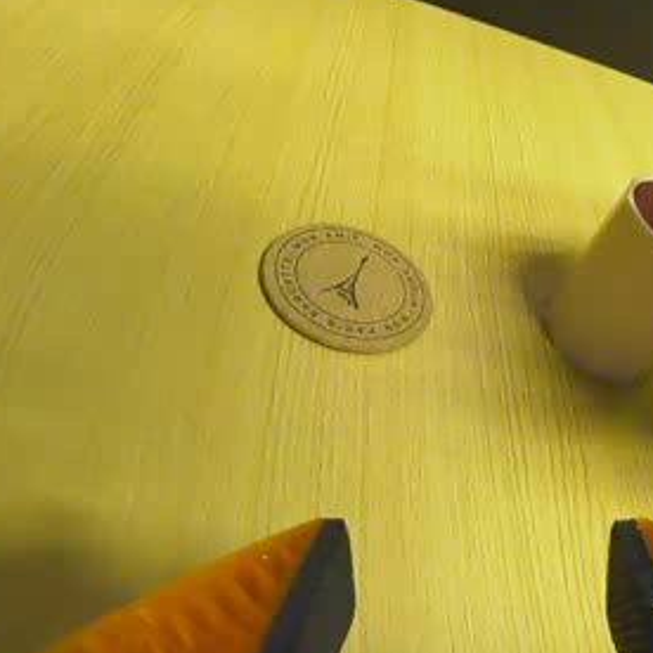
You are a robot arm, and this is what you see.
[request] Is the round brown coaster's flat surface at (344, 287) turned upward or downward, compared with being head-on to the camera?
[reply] Upward
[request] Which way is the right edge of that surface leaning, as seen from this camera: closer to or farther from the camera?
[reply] Farther from the camera
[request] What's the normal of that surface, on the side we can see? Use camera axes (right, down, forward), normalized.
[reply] (0.28, -0.59, -0.76)
